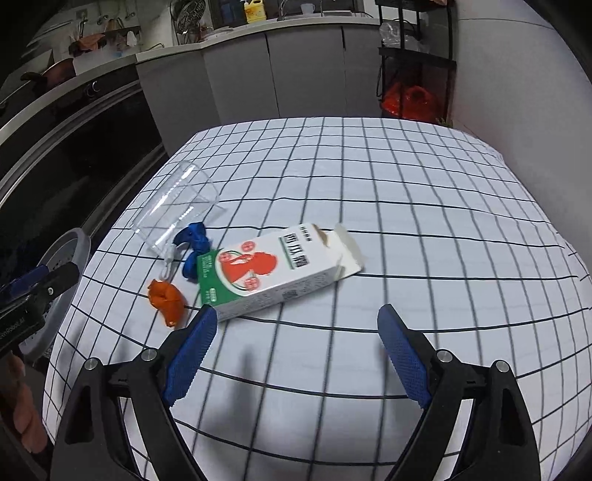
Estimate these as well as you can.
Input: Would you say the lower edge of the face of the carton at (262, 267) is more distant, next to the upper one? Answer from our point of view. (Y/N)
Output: N
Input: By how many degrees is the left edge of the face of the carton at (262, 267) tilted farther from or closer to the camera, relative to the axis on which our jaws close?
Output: 5° farther from the camera.
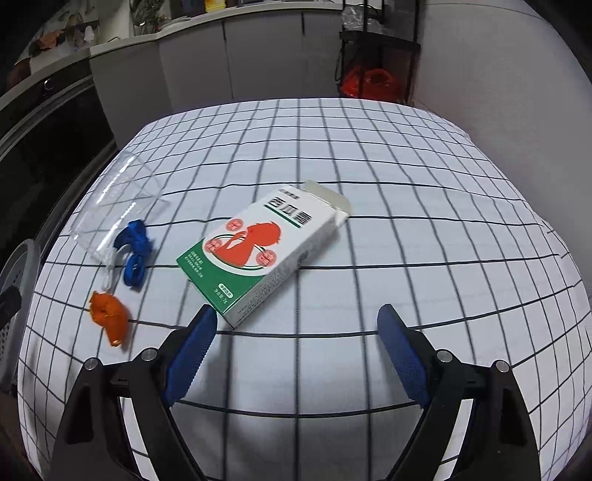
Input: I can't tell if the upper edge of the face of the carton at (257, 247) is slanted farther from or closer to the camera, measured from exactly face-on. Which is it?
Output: Farther from the camera.
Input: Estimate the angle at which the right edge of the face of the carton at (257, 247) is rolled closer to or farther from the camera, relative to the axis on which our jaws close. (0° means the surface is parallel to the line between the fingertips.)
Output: 1° farther from the camera.
